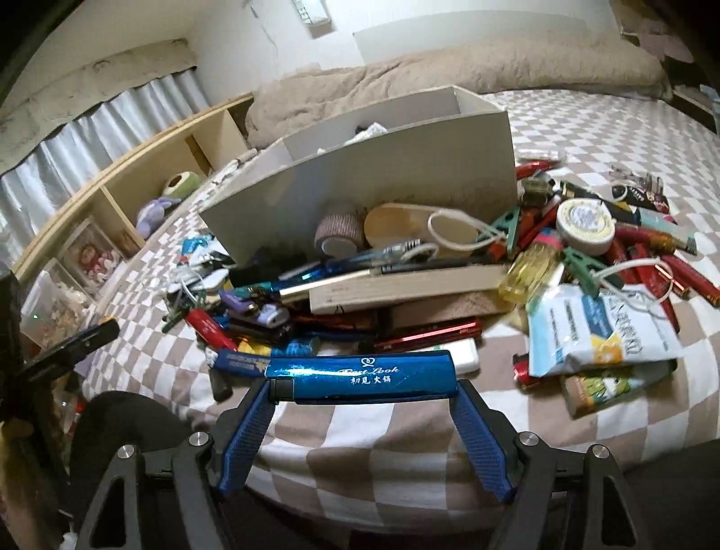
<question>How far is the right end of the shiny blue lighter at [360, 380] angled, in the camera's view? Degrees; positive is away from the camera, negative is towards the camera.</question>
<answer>1</answer>
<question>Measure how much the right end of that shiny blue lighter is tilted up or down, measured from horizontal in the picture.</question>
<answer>2 deg up</answer>
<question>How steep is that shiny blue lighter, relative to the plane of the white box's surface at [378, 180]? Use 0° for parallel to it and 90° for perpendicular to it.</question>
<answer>10 deg</answer>
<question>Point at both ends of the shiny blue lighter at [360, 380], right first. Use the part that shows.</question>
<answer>[456, 375] and [265, 380]</answer>
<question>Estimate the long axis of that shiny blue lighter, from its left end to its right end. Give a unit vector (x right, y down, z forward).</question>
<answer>x=1.00, y=-0.02, z=0.03</answer>
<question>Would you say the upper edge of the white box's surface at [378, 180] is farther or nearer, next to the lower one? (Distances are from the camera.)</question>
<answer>nearer</answer>
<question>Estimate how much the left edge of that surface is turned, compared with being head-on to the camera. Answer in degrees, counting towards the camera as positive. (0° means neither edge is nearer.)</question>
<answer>-5</answer>
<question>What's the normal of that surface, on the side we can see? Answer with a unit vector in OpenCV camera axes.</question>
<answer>x=-0.14, y=0.65, z=-0.75</answer>
